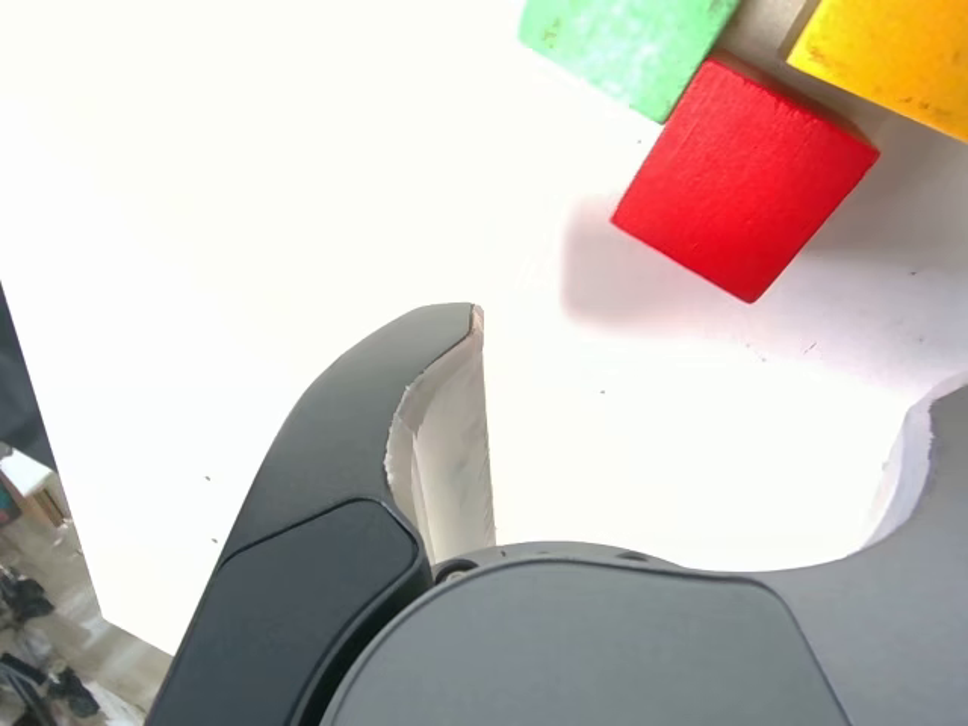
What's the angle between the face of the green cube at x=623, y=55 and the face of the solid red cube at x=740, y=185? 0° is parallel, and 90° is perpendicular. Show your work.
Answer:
Normal (right, down, forward): (-0.34, 0.48, -0.81)
Other normal: (-0.33, 0.47, -0.82)
Result: 1°
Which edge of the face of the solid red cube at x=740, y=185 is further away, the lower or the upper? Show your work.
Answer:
Normal (right, down, forward): (-0.33, 0.47, -0.82)
Result: The lower edge
